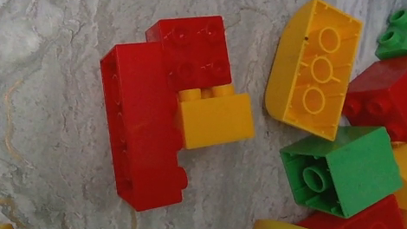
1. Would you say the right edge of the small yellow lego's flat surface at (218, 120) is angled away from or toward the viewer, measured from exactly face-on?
away
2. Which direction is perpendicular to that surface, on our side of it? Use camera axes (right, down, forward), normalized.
[0.45, -0.03, -0.89]
